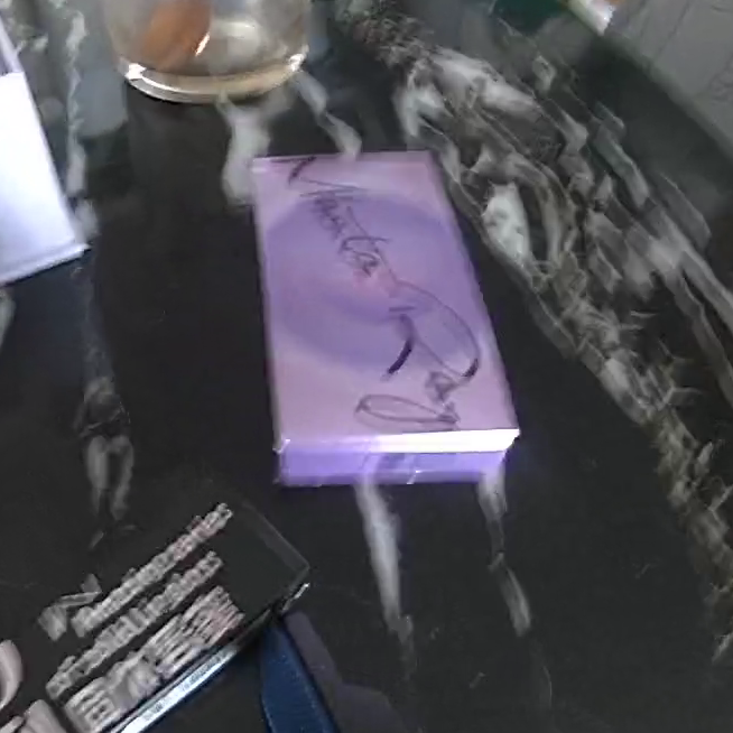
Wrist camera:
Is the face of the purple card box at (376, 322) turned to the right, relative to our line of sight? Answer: Yes
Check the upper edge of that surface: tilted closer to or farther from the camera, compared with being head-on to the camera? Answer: Farther
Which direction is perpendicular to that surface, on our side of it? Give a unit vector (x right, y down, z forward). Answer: (0.12, -0.58, -0.81)
